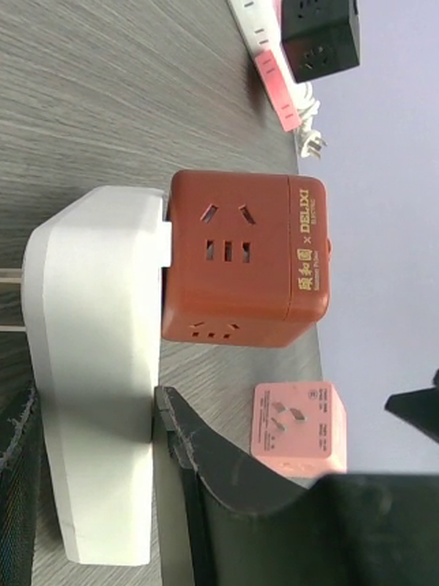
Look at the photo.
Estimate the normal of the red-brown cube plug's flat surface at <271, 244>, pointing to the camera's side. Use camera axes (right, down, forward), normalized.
[0.20, -0.33, -0.92]
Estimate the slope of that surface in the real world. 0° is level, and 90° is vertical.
57 deg
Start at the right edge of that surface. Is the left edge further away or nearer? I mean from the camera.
nearer
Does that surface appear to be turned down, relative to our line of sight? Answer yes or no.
no
